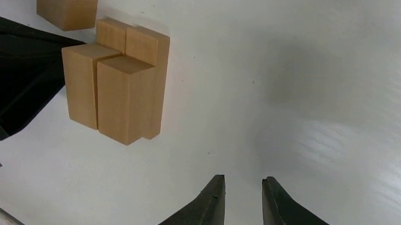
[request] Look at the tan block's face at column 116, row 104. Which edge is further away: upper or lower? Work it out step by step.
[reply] Normal (right, down, forward): [-0.49, 0.32, -0.81]
Result: lower
